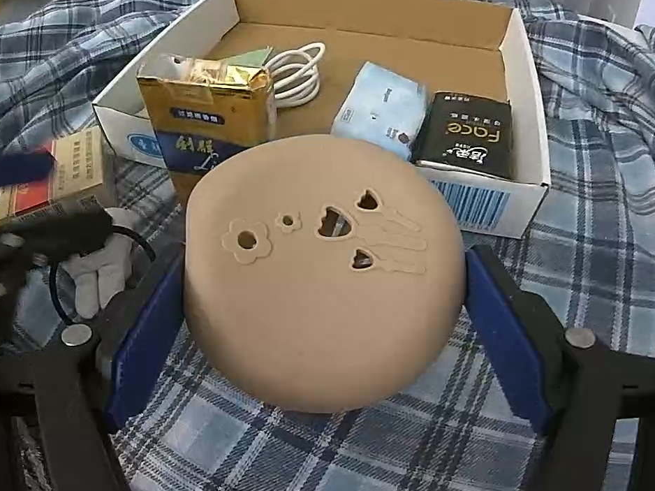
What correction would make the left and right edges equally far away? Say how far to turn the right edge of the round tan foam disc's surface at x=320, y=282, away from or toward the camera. turn it away from the camera by 1°
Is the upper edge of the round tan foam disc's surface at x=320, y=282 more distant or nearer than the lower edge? more distant
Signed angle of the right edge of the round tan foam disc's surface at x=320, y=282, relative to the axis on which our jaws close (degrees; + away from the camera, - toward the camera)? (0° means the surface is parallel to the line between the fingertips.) -1
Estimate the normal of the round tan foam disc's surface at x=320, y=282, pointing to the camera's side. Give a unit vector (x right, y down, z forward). (0.00, -0.38, -0.92)
